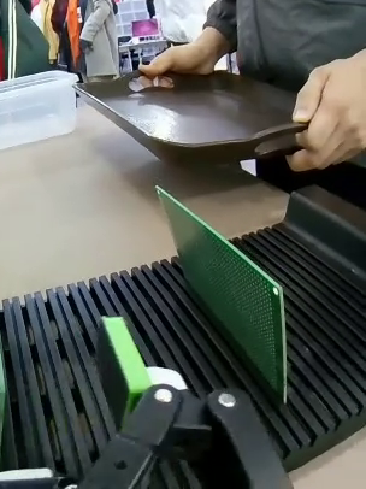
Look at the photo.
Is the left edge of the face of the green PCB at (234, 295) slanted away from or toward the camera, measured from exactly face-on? Away from the camera
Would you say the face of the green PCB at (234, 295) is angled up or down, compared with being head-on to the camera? Down
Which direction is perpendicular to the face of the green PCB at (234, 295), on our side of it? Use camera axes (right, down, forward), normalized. x=-0.86, y=0.44, z=-0.24
